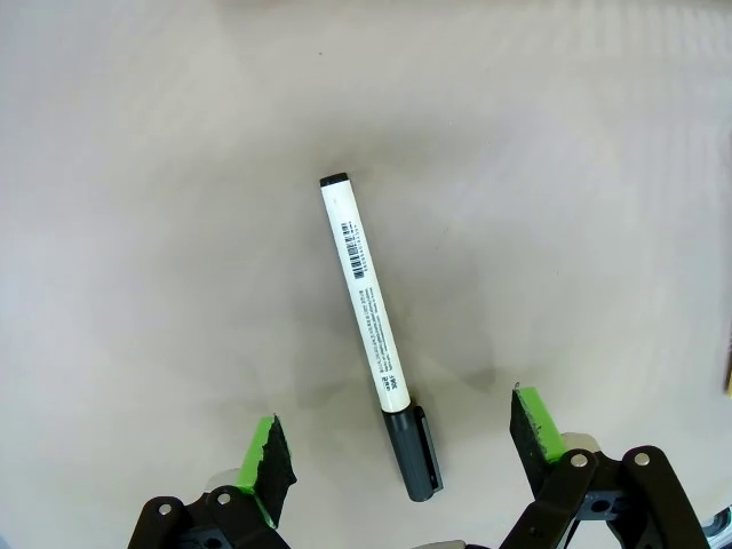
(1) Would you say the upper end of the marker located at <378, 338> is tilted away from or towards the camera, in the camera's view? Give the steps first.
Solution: Ends: upper <327, 177>; lower <430, 499>
Axis, lower to upper (right, down, forward): (-0.30, -0.94, -0.18)
Result: towards
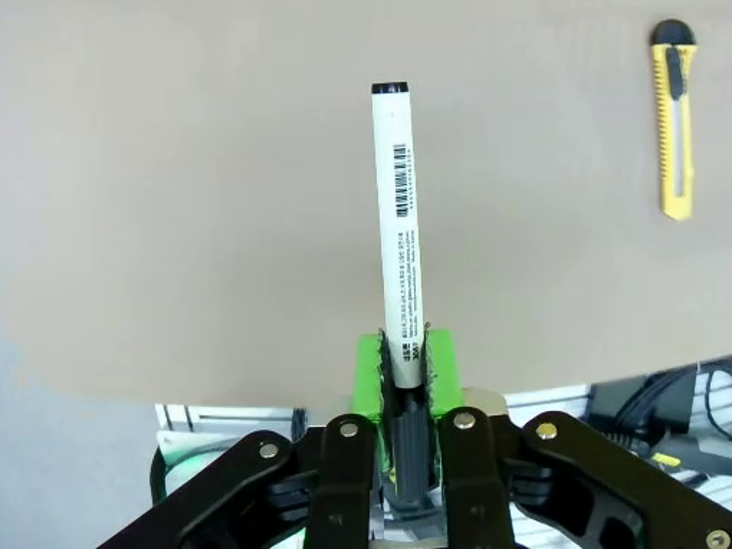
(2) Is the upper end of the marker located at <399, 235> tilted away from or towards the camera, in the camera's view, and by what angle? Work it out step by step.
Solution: Ends: upper <389, 83>; lower <407, 387>
Axis, lower to upper (right, down, forward): (-0.07, -0.95, -0.31)
Result: towards by 16 degrees
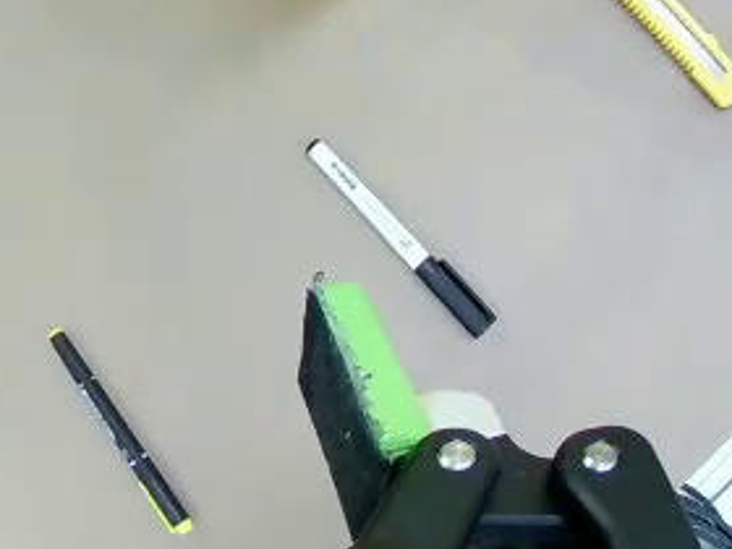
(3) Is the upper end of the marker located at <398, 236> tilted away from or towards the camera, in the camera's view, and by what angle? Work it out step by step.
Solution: Ends: upper <308, 146>; lower <486, 329>
Axis, lower to upper (right, down, forward): (-0.69, -0.71, 0.14)
Result: away by 8 degrees
